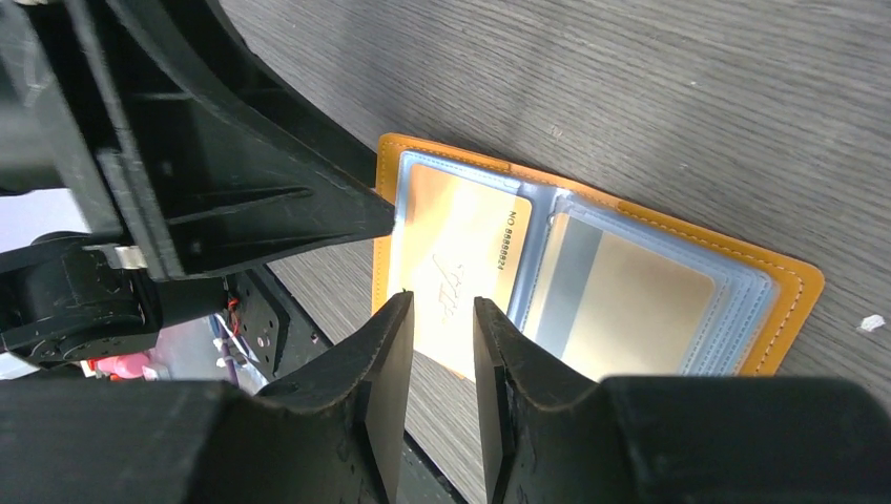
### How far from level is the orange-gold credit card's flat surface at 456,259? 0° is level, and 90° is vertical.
11°.

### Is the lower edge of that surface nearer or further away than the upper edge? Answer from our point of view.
Further away.

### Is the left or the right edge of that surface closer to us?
Right.

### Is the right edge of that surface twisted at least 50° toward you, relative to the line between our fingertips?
No.

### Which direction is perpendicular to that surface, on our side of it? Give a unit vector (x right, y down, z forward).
[-0.54, 0.30, -0.79]

